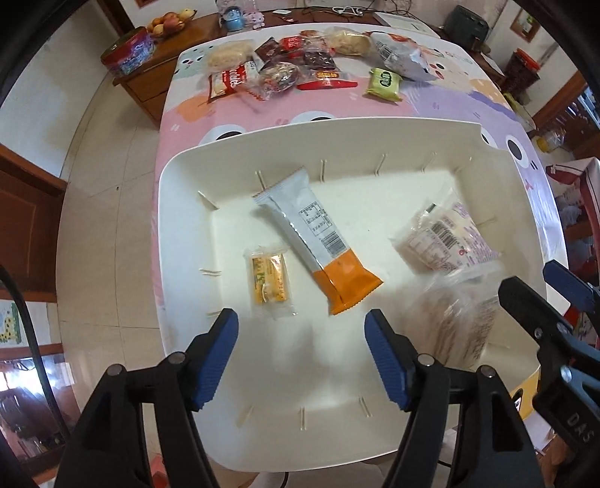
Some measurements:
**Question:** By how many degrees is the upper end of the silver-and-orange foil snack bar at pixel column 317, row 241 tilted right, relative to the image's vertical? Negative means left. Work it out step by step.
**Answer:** Ends: upper column 277, row 179; lower column 355, row 305
Result: -32

